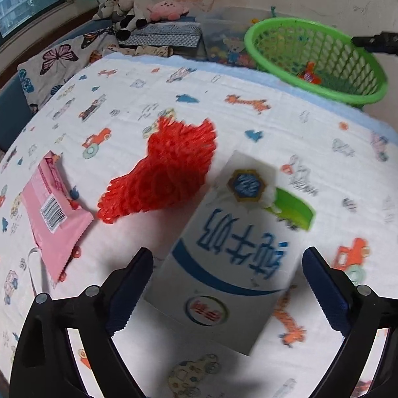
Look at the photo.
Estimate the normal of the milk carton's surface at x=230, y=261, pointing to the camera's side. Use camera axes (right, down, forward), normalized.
(-0.13, -0.43, -0.89)
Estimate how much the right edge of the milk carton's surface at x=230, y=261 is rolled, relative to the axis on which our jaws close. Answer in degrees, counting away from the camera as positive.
-1
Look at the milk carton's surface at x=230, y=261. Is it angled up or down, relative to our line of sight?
Up.
